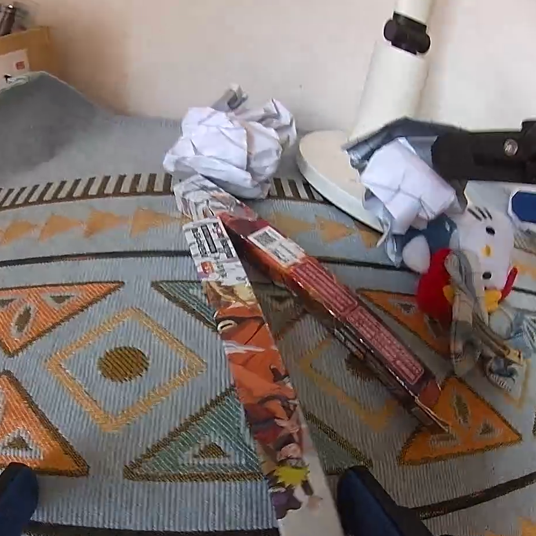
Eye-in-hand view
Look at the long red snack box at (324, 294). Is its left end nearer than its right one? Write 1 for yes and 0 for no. 0
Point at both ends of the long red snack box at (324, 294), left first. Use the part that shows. (180, 179) and (449, 428)
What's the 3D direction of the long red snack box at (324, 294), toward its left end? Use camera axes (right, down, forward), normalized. x=-0.67, y=-0.59, z=0.44
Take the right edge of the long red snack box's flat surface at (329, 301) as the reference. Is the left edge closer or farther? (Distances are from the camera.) Closer
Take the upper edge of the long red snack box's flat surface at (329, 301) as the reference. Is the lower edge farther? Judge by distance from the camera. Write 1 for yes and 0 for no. 0
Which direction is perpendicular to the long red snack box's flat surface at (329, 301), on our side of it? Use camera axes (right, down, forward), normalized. x=0.14, y=-0.69, z=-0.71
